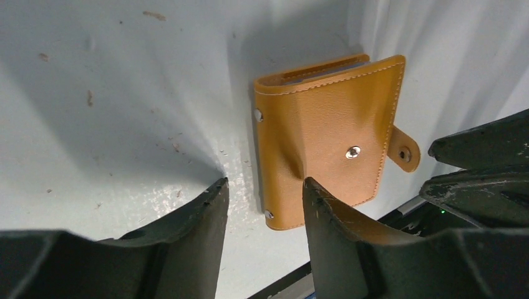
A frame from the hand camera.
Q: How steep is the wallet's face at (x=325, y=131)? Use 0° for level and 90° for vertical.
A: 11 deg
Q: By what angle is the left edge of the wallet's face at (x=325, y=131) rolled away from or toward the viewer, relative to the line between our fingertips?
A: toward by 18 deg
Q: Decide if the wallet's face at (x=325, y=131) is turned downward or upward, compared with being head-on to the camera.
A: down
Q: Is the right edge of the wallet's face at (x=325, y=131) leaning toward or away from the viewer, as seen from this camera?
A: away
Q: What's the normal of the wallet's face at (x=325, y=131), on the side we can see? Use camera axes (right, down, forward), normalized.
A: [0.31, 0.57, -0.76]
